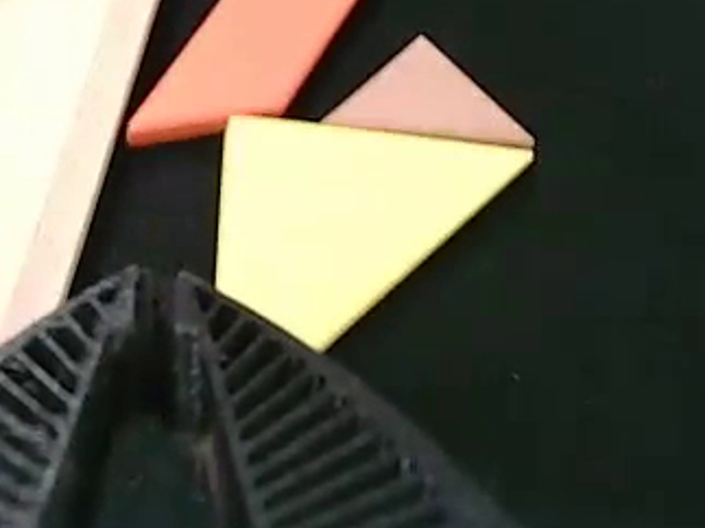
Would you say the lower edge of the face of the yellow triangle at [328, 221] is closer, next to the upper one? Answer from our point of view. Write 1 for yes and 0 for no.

1

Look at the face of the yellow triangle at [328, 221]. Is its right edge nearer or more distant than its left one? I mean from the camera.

more distant

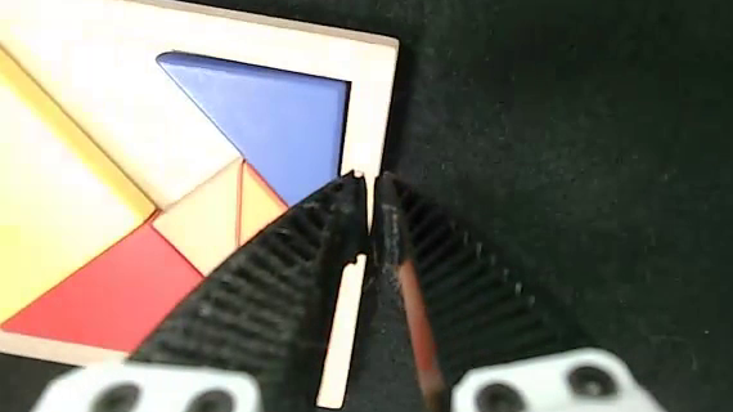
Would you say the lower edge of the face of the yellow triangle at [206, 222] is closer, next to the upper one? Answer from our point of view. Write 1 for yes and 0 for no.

0

